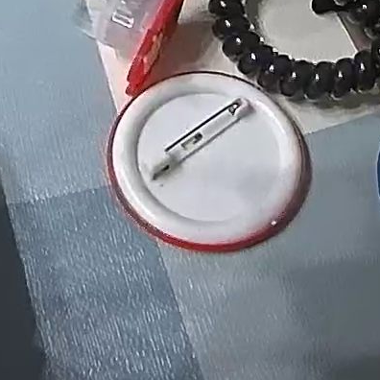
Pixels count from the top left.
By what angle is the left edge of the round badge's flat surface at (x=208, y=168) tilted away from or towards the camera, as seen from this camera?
towards the camera by 11°
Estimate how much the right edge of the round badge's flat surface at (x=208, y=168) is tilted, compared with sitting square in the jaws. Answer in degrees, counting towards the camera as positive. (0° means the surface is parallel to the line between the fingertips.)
-5
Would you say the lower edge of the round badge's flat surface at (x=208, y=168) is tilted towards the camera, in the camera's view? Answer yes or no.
yes
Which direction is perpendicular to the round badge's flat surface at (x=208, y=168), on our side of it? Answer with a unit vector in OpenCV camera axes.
x=0.15, y=-0.39, z=-0.91
